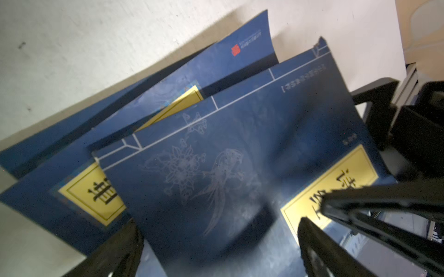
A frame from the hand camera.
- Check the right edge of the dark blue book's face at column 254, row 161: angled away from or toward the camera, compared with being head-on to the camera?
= Away.
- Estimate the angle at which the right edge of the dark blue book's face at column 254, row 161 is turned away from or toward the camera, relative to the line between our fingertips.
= Away by 10 deg.
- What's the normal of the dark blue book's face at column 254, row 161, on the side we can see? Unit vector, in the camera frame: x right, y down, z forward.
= (0.18, 0.01, -0.98)
